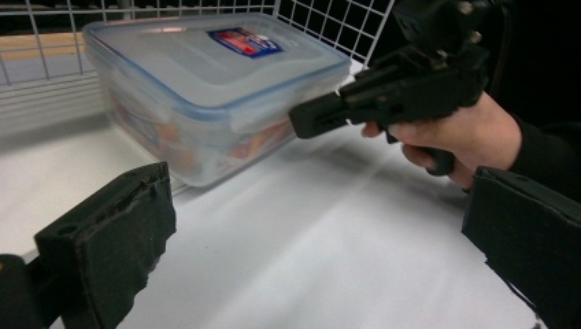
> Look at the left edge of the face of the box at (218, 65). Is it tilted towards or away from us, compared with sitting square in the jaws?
Towards.
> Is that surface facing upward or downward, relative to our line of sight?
Up.
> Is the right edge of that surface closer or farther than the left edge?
Farther.
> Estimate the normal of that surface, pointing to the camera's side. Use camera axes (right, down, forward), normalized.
x=0.22, y=-0.71, z=-0.67
